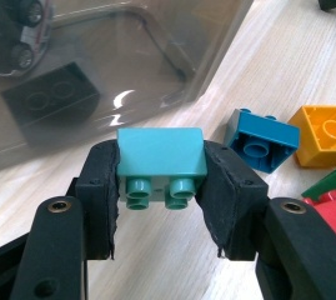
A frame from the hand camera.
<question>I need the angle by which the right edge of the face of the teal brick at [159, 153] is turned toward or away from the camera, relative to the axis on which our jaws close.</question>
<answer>1 degree away</answer>
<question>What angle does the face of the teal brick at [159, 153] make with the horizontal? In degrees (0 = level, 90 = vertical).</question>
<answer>1 degree</answer>
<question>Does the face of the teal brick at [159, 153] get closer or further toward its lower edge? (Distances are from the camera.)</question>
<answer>closer</answer>
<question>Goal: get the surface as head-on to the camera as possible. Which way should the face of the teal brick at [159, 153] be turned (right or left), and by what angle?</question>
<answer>turn it 6 degrees left</answer>
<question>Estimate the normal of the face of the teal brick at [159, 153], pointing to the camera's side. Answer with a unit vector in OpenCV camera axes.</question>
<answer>(0.11, -0.48, -0.87)</answer>
